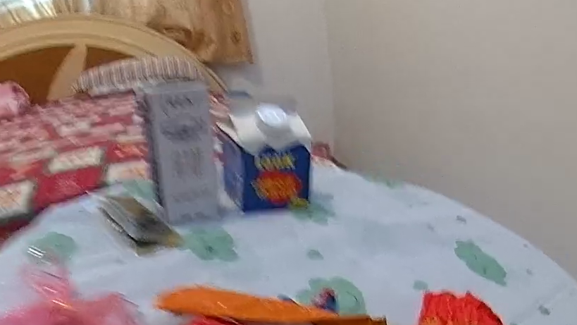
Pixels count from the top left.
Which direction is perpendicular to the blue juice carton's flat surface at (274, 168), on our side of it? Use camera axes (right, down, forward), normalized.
x=0.41, y=0.29, z=-0.87

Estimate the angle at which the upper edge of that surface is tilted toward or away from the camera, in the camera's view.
toward by 19°

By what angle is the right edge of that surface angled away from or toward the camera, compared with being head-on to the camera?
away by 24°

